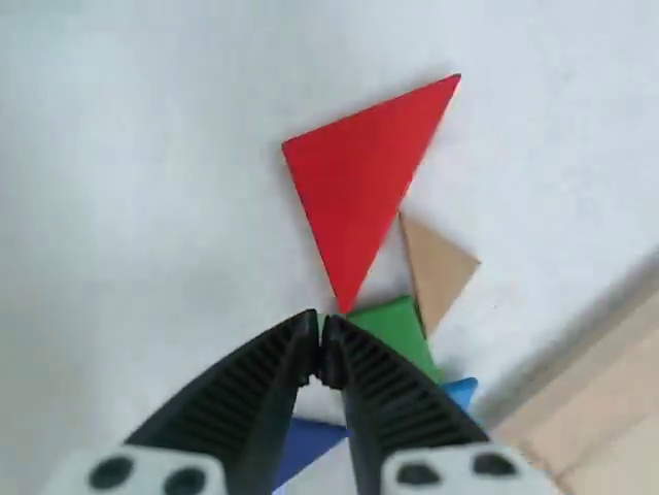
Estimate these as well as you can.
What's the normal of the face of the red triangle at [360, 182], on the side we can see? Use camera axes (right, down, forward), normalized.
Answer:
(-0.09, 0.11, -0.99)
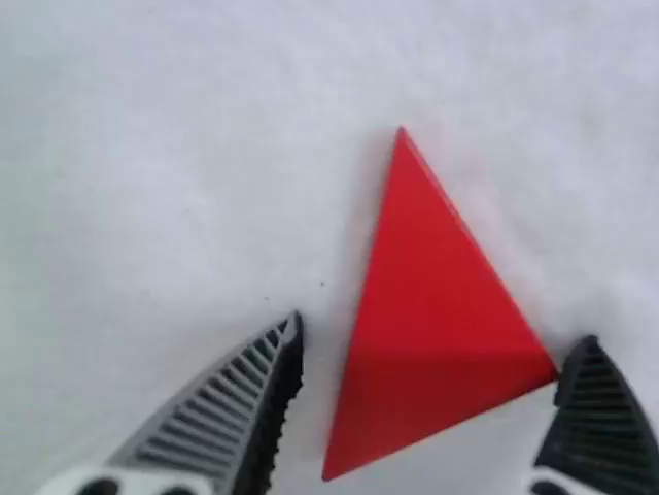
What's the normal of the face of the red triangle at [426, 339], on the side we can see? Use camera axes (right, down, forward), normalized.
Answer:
(-0.10, 0.35, -0.93)
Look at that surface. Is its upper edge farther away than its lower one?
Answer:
no
